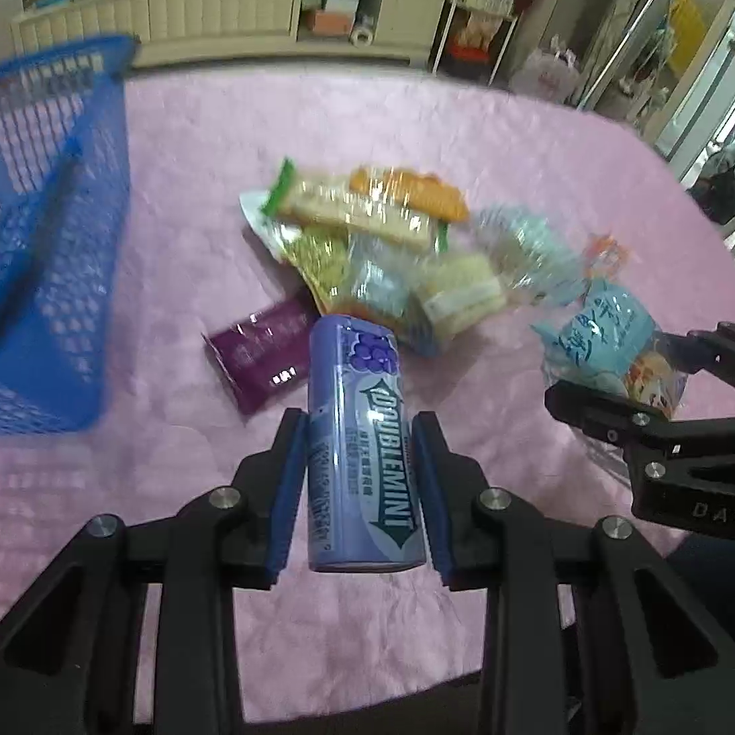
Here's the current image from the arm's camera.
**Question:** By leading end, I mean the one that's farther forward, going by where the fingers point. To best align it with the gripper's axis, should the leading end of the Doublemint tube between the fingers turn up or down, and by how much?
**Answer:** turn it 36 degrees down

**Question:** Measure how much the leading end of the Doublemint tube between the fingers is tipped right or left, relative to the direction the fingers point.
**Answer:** 2 degrees left

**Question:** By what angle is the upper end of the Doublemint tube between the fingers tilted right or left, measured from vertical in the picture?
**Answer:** 2 degrees left

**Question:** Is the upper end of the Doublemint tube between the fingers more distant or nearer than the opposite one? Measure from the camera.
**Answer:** more distant

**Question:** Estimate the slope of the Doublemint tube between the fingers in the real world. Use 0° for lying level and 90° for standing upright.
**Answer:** 5 degrees

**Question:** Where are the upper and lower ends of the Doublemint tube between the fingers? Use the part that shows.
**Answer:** (354, 313) and (365, 574)

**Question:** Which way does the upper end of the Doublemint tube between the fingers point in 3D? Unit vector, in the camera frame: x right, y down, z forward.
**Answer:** (-0.05, -0.85, 0.52)

